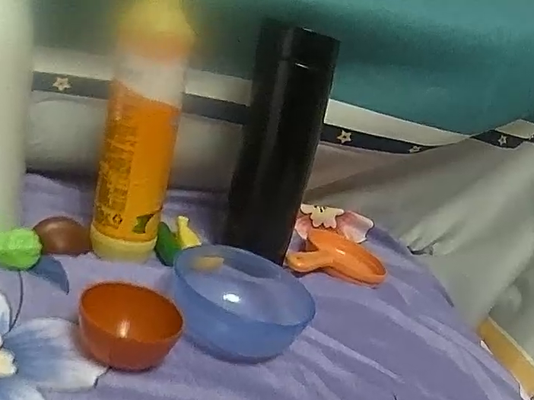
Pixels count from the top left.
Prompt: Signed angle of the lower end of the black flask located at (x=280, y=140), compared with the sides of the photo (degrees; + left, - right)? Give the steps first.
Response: Ends: lower (x=254, y=255); upper (x=299, y=27)
Result: 11

